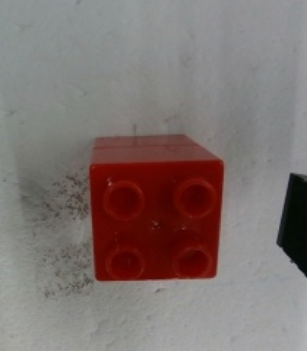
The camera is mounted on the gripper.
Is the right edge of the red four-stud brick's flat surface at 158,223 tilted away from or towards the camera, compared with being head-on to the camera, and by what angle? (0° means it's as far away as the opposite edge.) Away from the camera by 9°.
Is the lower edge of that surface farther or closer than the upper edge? Farther.
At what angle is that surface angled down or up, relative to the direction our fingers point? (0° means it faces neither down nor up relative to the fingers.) Up by 5°.
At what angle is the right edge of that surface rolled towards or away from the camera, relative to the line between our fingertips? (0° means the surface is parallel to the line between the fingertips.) Towards the camera by 2°.
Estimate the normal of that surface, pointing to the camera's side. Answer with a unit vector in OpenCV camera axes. (0.13, 0.22, -0.97)
